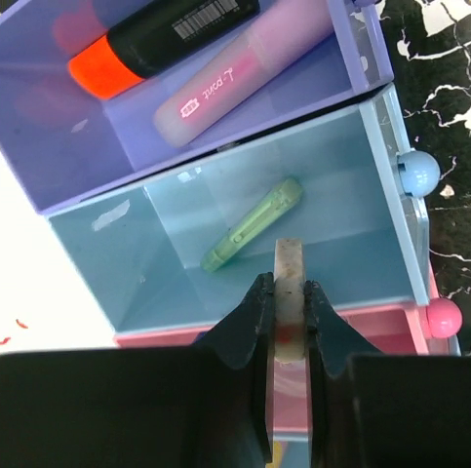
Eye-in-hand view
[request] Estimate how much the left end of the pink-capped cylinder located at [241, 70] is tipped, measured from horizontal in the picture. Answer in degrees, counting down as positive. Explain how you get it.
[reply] Ends: left [162, 135]; right [326, 1]
Result: 39
